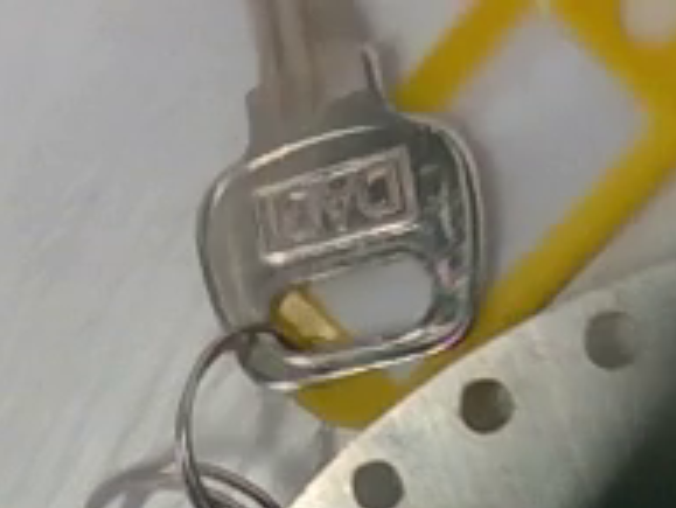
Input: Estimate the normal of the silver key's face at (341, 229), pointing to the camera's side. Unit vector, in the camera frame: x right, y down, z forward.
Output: [-0.23, -0.02, -0.97]
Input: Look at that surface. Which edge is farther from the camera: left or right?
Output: the left edge
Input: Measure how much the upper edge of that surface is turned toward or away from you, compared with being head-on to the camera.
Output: 2° away from me
